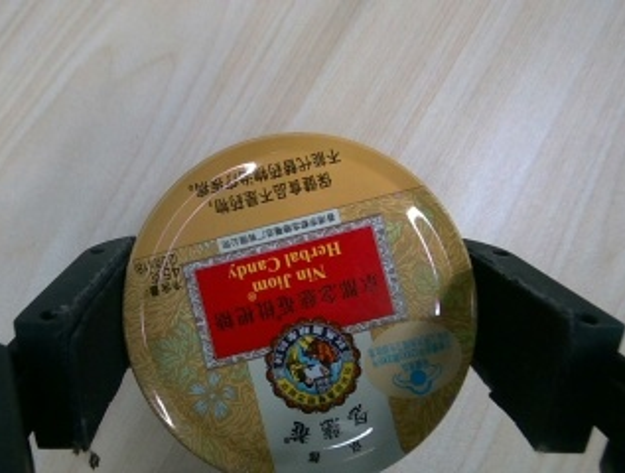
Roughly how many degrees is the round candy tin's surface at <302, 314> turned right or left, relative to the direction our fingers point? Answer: 0 degrees
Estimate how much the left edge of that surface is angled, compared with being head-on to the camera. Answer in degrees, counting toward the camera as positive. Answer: 6
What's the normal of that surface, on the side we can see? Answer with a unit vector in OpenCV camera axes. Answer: x=0.13, y=-0.05, z=-0.99
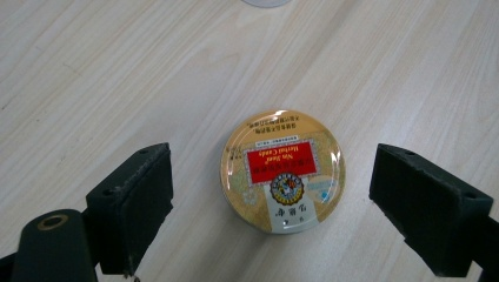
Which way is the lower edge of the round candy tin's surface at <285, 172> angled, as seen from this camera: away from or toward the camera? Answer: toward
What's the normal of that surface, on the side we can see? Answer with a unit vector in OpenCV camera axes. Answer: x=0.01, y=-0.27, z=-0.96
